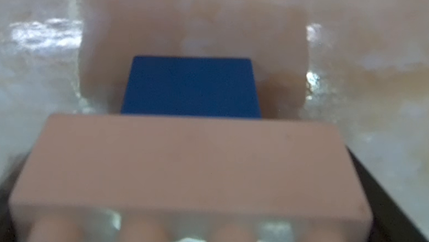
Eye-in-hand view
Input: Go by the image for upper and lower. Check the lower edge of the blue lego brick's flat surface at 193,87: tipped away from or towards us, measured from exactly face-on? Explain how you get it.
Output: Normal (right, down, forward): [0.09, -0.62, -0.78]
Result: towards us
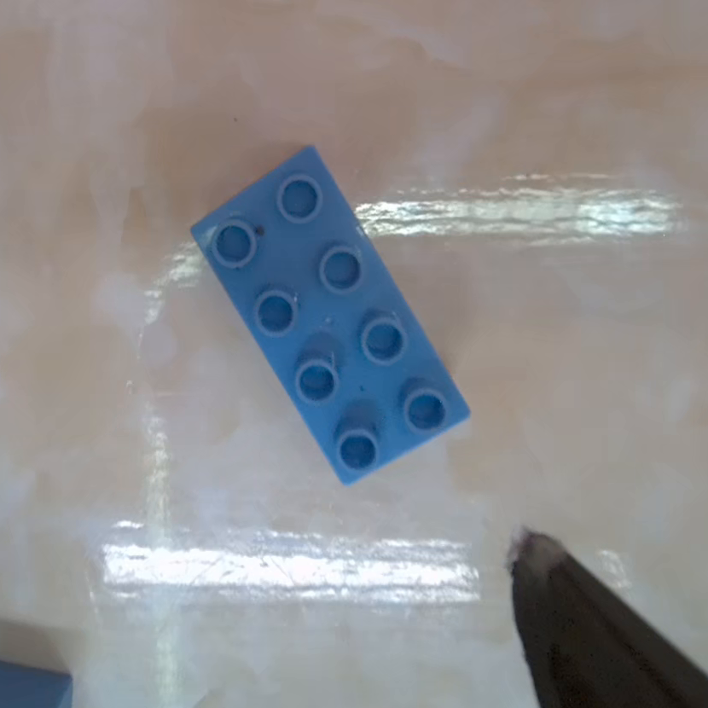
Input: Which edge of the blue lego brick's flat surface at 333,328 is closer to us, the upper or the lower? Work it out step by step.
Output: Normal (right, down, forward): [0.11, 0.20, -0.97]
Result: the upper edge
